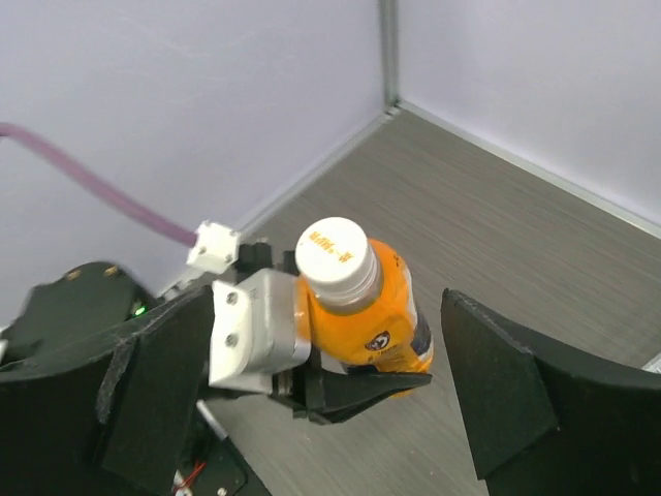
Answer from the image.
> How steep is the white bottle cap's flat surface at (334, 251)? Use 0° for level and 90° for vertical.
7°
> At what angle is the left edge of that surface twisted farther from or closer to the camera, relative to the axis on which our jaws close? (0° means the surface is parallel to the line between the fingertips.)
15° farther
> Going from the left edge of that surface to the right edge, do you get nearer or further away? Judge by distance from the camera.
Nearer
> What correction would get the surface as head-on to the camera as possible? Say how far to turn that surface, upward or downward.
Turn it 29° down
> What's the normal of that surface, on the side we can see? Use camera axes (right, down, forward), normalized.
x=-0.26, y=-0.47, z=-0.84
